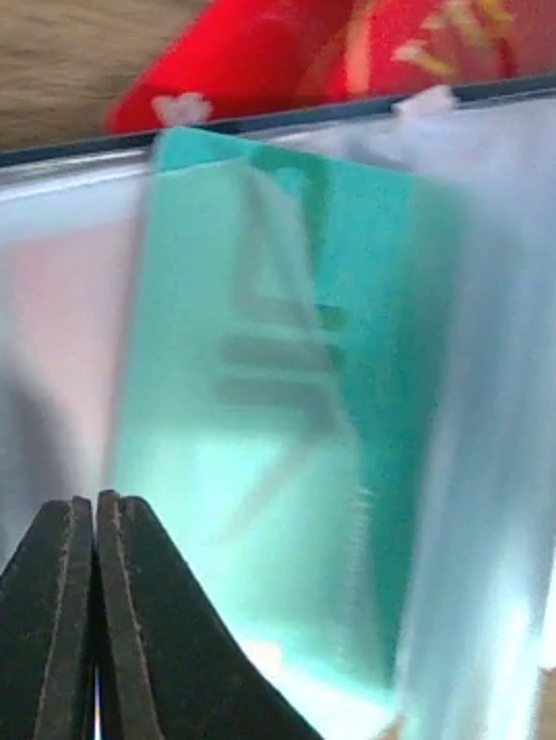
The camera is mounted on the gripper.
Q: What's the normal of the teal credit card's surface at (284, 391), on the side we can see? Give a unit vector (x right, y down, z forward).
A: (0.51, 0.19, -0.84)
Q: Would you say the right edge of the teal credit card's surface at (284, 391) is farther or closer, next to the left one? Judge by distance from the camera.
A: farther
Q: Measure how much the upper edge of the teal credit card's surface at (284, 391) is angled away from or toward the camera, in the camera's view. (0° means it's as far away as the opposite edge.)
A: toward by 14 degrees
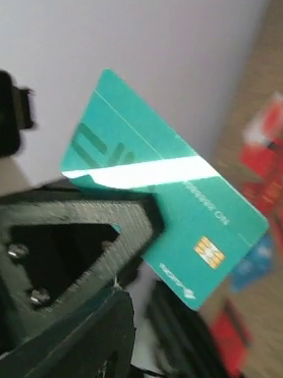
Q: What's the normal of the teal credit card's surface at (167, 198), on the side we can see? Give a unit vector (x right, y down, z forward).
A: (-0.61, 0.24, -0.76)
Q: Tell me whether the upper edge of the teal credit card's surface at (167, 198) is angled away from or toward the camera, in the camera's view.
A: toward
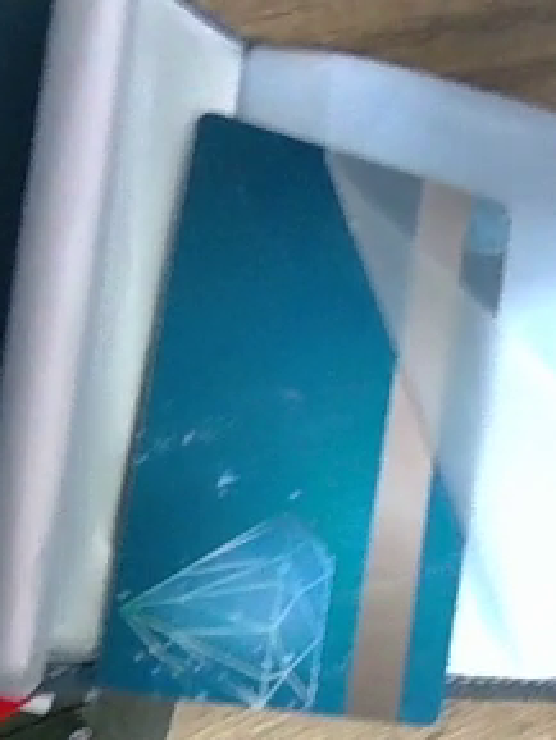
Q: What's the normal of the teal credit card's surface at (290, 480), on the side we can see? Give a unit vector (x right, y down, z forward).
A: (0.32, -0.15, -0.94)
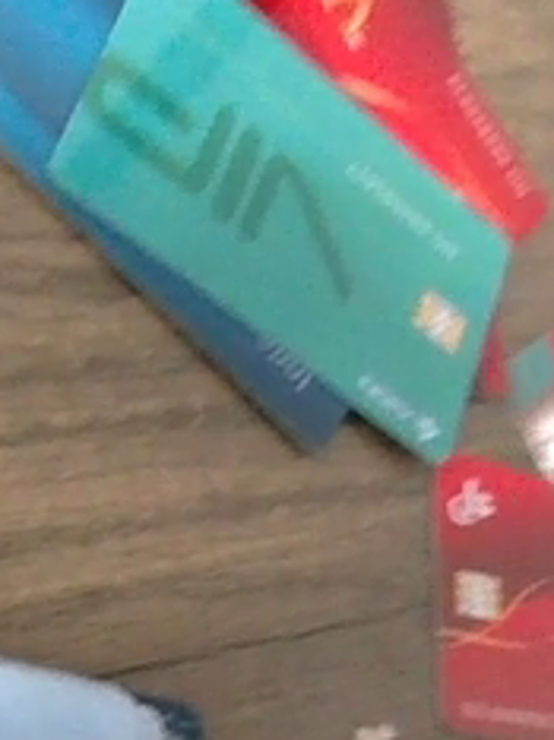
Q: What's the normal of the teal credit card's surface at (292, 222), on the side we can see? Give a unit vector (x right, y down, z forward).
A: (0.57, -0.36, -0.74)
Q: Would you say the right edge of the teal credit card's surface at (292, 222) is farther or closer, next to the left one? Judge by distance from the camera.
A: farther
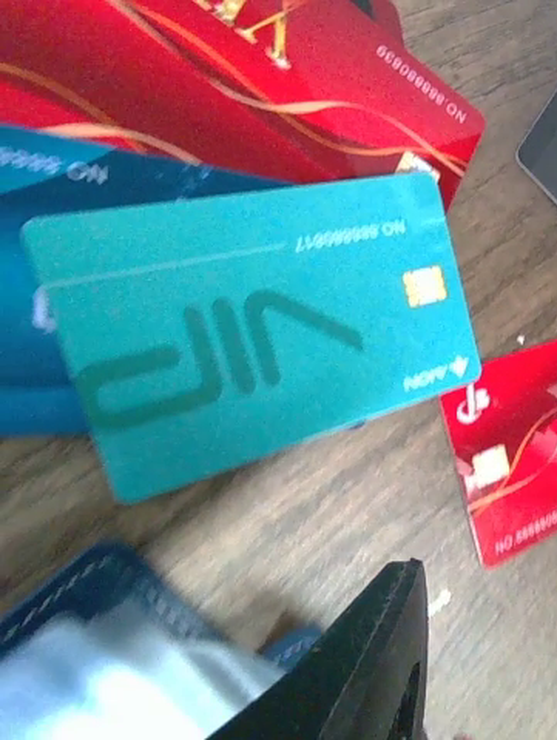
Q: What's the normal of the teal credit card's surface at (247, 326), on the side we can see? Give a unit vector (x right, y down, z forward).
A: (0.25, 0.00, -0.97)
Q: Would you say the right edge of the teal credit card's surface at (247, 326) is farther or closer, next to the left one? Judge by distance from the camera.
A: farther
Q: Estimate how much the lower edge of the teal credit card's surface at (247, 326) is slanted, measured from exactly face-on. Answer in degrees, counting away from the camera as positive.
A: -4
